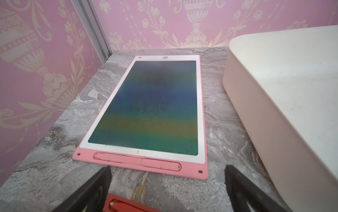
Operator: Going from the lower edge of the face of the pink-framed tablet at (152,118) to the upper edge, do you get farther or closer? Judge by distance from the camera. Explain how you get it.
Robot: Normal (right, down, forward): [-0.08, -0.67, -0.74]
Result: farther
